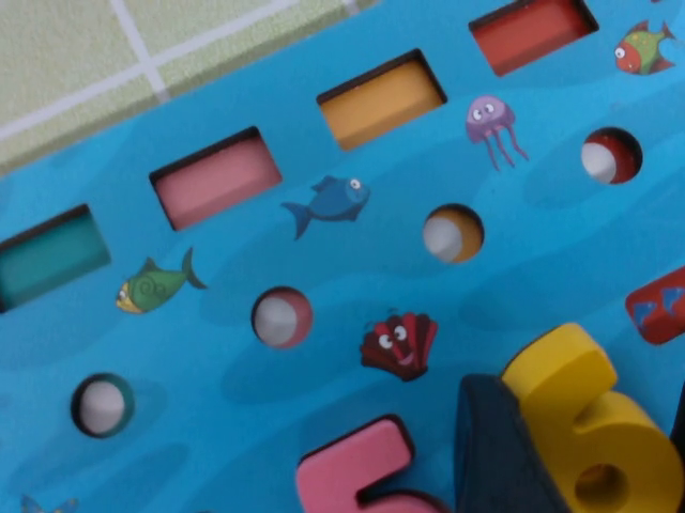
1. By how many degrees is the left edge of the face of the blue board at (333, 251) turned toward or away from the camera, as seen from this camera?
1 degree away
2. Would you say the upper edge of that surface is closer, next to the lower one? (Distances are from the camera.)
No
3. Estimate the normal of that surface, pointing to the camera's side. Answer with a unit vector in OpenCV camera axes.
[0.00, -0.22, -0.98]
